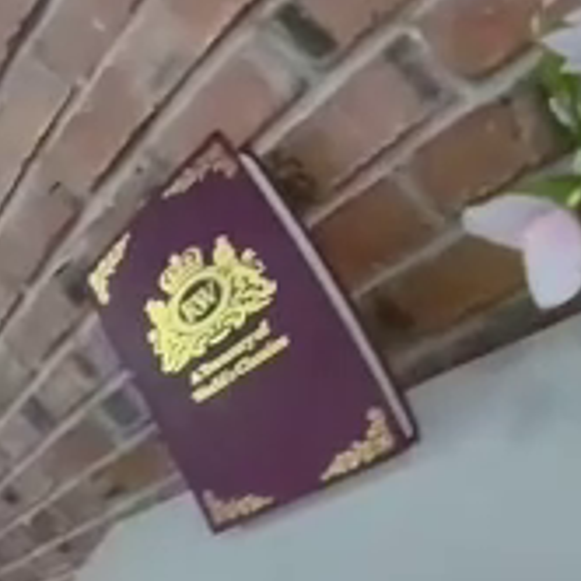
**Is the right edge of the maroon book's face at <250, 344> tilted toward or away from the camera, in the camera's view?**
Toward

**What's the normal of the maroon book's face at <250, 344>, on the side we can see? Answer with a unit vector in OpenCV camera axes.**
(-0.39, -0.04, -0.92)

